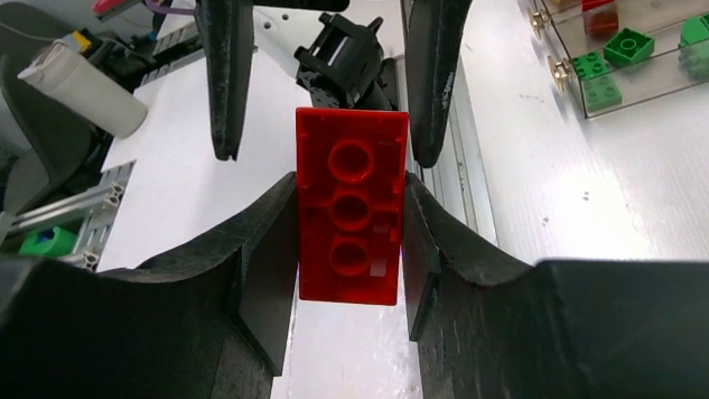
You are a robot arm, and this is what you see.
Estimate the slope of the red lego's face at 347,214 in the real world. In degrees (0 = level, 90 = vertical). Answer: 56°
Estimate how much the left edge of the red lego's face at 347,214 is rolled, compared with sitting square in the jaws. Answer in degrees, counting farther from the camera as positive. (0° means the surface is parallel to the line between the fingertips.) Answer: 3
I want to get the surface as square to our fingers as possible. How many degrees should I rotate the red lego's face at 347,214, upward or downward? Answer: turn it 35° down
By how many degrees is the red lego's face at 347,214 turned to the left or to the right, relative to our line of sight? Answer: 7° left
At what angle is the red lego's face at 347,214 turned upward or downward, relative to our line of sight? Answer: 26° down
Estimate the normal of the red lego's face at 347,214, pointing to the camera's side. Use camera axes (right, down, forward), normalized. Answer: (-0.09, 0.41, -0.91)
